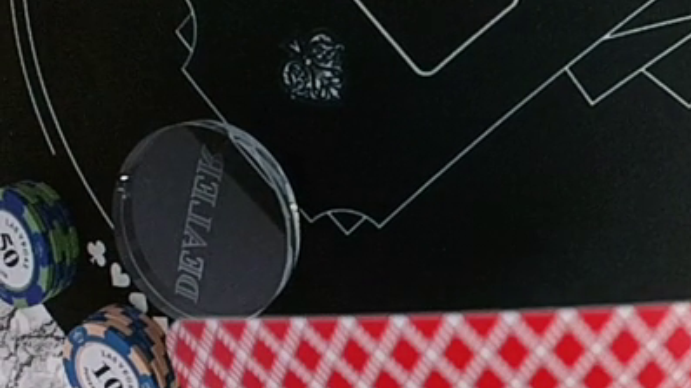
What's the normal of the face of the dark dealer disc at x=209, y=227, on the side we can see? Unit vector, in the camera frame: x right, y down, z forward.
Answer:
x=-0.28, y=0.21, z=-0.94
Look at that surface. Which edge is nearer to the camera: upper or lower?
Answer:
The upper edge.
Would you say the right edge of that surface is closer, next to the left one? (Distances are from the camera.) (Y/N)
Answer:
Y
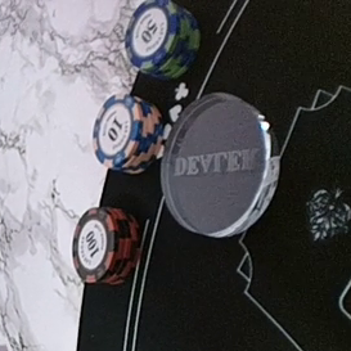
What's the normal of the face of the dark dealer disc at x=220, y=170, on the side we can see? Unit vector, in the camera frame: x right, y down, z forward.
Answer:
x=-0.69, y=-0.22, z=-0.69
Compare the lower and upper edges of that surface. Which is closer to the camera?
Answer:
The lower edge.
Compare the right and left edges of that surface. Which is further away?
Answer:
The left edge.
